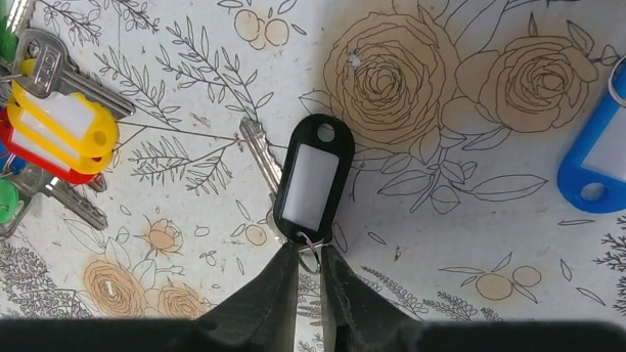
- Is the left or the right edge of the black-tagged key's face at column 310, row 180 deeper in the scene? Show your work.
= Normal (right, down, forward): [-0.26, 0.21, -0.94]
Result: Left.
